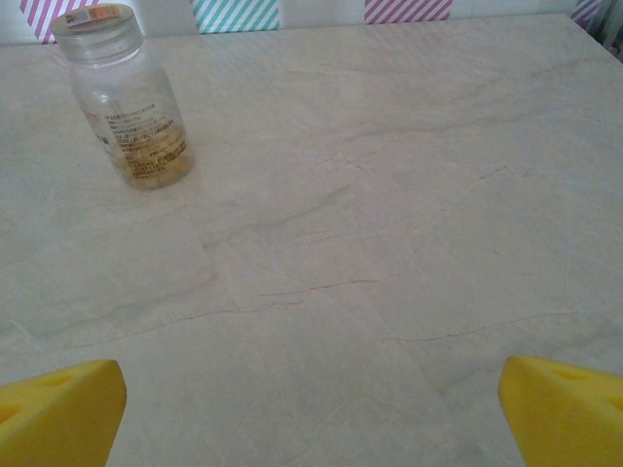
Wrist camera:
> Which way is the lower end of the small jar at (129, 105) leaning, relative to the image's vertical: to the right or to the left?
right
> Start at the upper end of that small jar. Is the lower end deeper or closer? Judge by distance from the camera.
deeper
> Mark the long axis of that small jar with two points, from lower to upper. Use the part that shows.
(165, 186) and (85, 6)
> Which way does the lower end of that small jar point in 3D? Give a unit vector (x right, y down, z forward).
x=0.11, y=0.72, z=0.68
